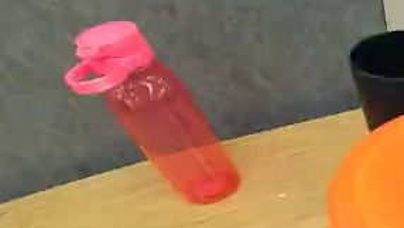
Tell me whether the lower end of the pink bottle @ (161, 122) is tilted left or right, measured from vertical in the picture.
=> Right
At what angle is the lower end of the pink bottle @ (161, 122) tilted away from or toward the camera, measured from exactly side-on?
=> 24° away
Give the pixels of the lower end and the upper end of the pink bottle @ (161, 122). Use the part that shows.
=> (216, 199) and (97, 25)
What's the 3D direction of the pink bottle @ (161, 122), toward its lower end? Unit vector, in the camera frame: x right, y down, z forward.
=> x=0.38, y=0.84, z=0.40
